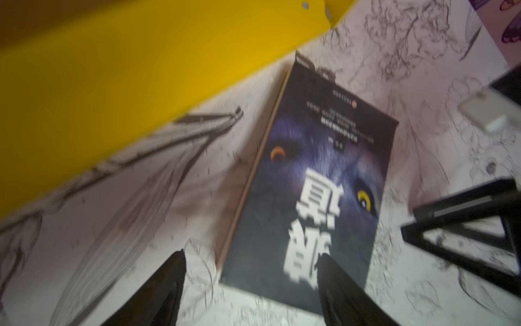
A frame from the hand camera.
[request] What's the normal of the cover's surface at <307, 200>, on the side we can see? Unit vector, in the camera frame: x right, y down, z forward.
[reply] x=0.36, y=-0.22, z=-0.91
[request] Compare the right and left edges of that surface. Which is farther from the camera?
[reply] the right edge
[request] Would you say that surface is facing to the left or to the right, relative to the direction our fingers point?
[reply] to the right
